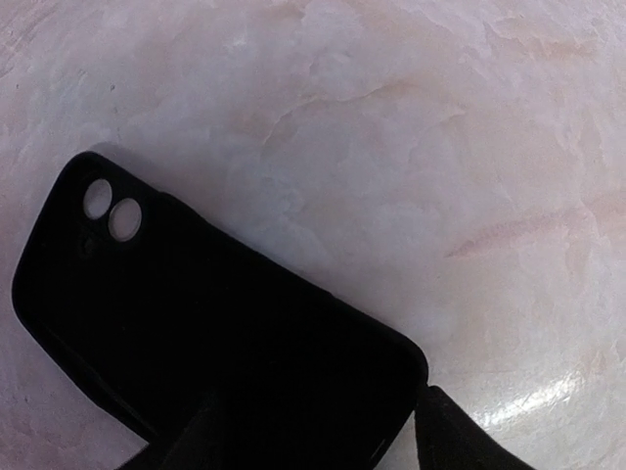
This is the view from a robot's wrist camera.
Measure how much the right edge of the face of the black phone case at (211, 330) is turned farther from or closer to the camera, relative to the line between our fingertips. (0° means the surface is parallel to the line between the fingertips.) closer by 1 degree
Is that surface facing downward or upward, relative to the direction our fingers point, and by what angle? up by 33 degrees
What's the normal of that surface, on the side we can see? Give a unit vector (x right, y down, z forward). [-0.03, -0.12, -0.99]
